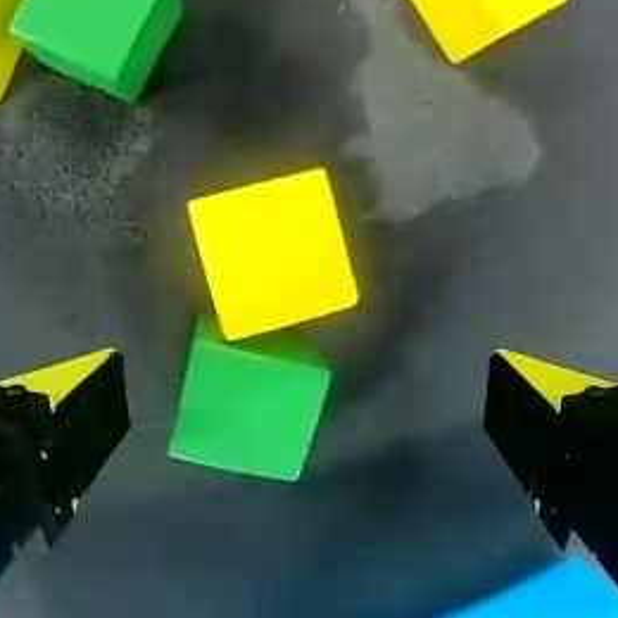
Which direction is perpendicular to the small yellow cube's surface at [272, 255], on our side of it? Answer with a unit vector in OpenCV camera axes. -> (0.17, 0.22, -0.96)
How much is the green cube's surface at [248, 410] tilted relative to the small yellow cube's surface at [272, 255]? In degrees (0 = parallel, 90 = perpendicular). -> 3 degrees
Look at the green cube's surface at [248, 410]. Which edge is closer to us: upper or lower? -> The upper edge
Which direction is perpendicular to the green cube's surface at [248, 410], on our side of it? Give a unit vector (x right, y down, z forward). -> (0.15, 0.19, -0.97)
